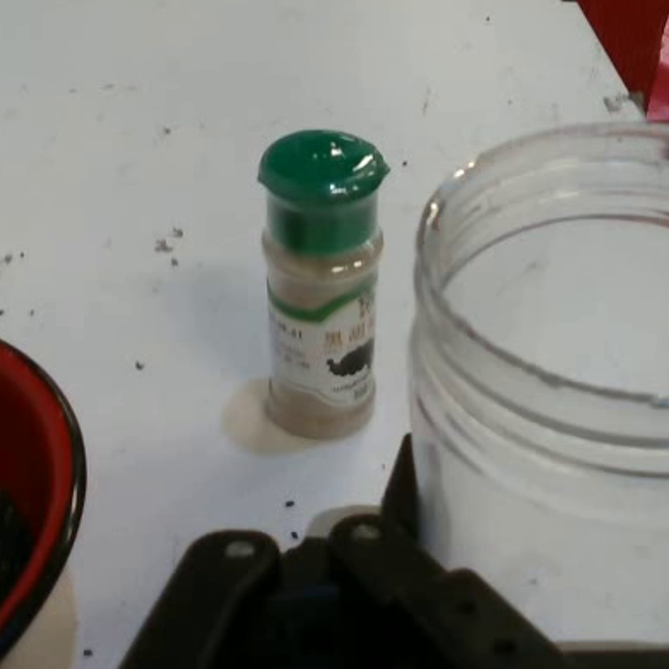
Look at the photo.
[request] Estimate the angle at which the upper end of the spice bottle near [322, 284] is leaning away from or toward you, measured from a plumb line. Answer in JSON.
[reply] {"direction": "away", "degrees": 1}
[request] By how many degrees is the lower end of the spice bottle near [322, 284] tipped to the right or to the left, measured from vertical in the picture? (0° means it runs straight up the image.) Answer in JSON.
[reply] {"direction": "none", "degrees": 0}
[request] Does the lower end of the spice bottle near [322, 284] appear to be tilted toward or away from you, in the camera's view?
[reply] away
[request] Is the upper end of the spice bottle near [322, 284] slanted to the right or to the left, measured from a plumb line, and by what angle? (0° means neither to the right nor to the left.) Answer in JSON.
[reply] {"direction": "right", "degrees": 2}
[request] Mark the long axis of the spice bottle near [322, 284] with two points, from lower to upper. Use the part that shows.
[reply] [321, 437] and [322, 131]
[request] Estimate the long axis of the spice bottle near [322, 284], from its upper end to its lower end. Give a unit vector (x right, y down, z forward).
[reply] (-0.01, 0.75, 0.66)
